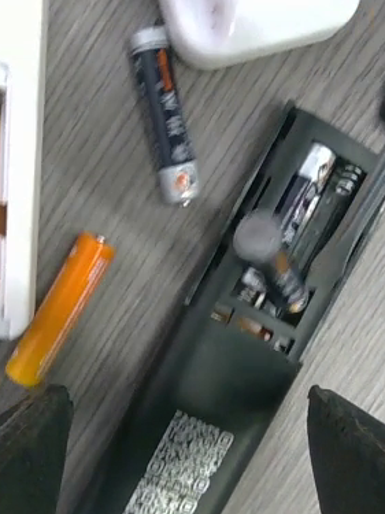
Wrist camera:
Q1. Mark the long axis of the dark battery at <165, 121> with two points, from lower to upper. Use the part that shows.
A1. <186, 204> and <142, 29>

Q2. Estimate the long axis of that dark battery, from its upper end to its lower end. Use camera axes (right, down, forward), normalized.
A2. [0.25, 0.96, 0.12]

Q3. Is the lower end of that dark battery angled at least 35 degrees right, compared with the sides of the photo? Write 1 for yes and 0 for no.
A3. 0

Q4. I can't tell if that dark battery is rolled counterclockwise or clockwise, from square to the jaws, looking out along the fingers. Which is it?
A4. counterclockwise

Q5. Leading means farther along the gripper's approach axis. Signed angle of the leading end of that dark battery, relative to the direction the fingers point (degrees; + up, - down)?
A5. 55

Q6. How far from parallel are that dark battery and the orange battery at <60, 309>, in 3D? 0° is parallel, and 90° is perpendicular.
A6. 45 degrees

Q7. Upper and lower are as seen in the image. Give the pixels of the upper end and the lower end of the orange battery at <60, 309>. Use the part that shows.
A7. <100, 236> and <20, 384>

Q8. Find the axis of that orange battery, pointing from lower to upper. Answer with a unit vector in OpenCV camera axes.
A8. [0.49, -0.87, 0.05]

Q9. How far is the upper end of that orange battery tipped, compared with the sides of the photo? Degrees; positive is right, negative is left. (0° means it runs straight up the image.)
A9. 28

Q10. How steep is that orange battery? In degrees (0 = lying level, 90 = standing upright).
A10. 1 degree

